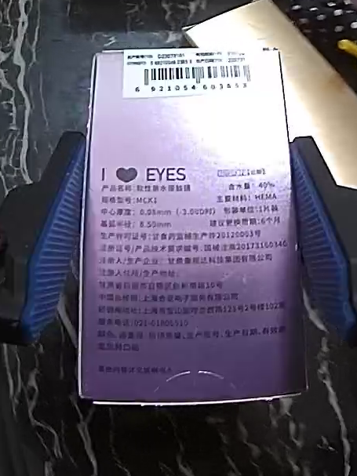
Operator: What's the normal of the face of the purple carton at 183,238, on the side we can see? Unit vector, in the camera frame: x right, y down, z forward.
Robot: [0.00, -0.14, -0.99]
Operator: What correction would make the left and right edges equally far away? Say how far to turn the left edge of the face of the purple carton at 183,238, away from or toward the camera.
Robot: Turn it away from the camera by 1°.
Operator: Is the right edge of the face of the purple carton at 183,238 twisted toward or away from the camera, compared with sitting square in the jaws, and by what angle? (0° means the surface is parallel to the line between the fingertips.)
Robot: 0°.
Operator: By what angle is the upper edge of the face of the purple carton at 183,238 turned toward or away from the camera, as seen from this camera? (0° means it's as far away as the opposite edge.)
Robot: Away by 8°.
